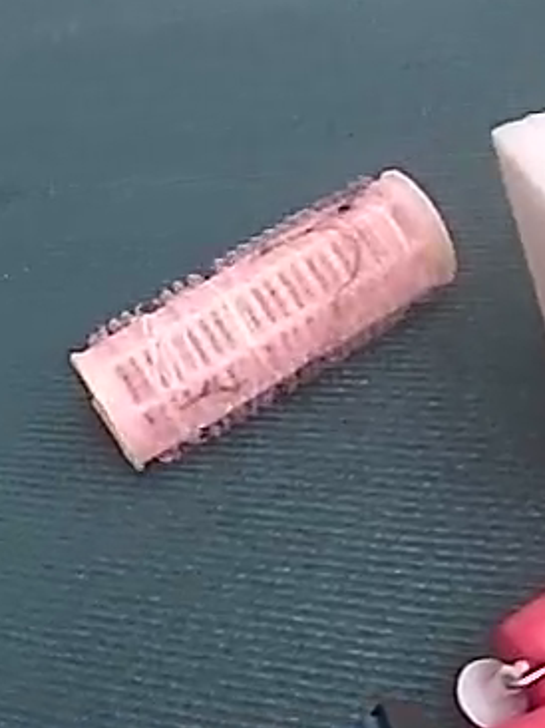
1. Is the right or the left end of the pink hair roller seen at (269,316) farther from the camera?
The right end.
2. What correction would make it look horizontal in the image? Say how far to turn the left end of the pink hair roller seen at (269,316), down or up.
Turn it 30 deg up.
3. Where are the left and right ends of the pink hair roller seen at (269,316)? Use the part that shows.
(96,418) and (441,215)
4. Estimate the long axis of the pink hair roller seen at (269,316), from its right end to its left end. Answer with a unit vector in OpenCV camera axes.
x=-0.85, y=0.50, z=-0.16
